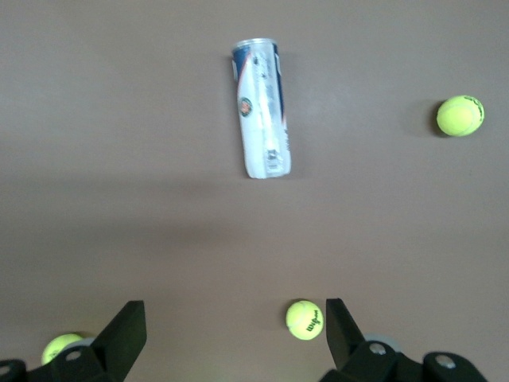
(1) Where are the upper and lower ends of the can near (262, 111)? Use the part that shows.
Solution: (252, 38) and (271, 177)
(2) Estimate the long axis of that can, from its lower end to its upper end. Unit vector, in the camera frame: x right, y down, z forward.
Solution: [-0.14, -0.97, -0.19]
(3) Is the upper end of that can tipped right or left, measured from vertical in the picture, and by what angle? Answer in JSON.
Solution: {"direction": "left", "degrees": 8}
